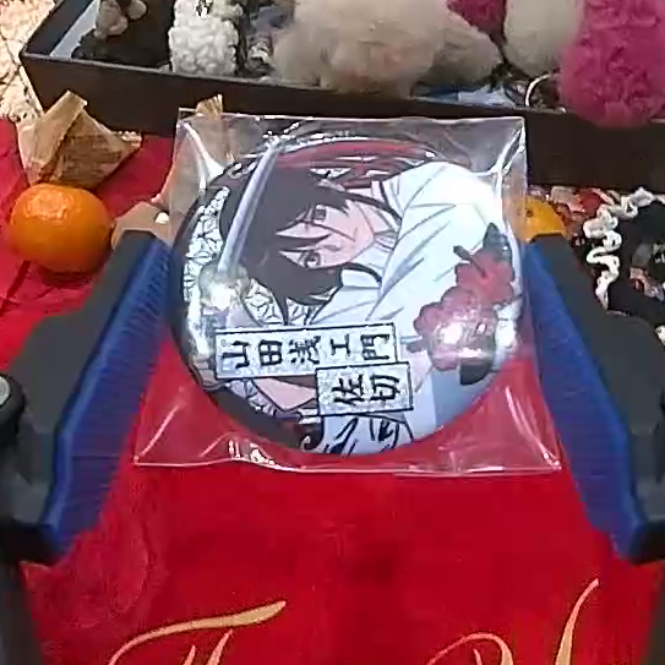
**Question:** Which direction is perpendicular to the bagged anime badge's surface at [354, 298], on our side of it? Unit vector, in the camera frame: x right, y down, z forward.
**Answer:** [-0.05, -0.17, -0.99]

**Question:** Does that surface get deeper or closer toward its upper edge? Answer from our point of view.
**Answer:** Deeper

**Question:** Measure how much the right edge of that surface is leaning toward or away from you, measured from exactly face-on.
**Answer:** 1 degree toward

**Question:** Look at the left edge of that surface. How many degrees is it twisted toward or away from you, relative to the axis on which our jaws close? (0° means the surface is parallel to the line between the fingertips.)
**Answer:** 2 degrees away

